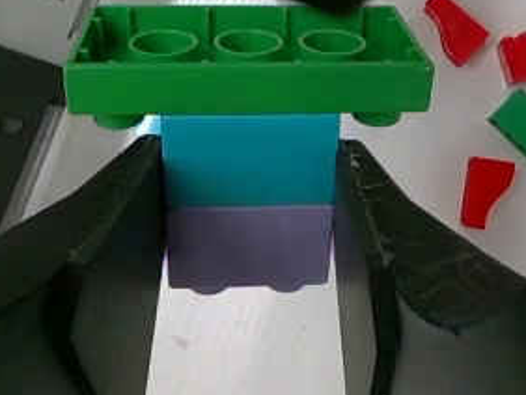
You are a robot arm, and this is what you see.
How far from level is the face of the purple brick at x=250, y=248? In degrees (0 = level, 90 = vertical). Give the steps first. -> Normal (right, down, forward): (0.03, 0.55, -0.84)
Up: (-0.16, 0.03, -0.99)
Result: 33°
